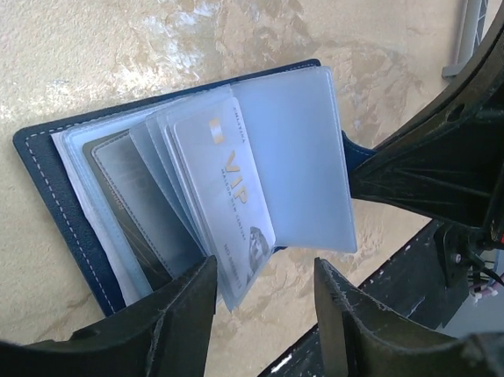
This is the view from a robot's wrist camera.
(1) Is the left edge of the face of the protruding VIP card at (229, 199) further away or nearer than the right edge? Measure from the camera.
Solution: nearer
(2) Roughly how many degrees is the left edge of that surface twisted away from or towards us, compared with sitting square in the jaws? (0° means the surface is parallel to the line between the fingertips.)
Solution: 60° towards us
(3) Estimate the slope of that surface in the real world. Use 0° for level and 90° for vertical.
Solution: 23°
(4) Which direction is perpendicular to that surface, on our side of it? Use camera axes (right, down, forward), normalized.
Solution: x=0.83, y=-0.03, z=-0.56
